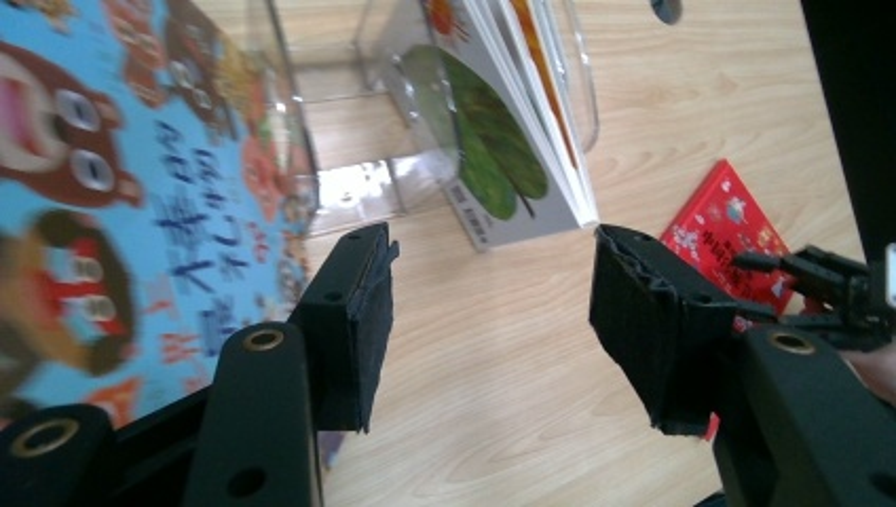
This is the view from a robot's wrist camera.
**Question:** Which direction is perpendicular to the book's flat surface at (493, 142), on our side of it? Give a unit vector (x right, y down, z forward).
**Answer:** [-0.77, 0.50, -0.40]

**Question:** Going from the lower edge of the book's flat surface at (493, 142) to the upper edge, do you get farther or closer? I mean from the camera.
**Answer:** closer

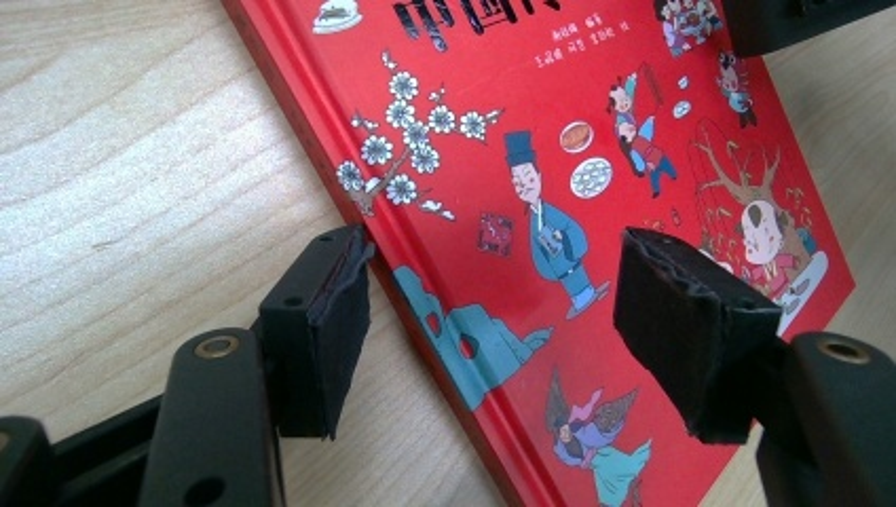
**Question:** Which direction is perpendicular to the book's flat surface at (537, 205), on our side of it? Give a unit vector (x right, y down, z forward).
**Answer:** [0.44, -0.12, -0.89]

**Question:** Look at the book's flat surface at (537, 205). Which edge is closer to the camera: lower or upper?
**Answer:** the lower edge

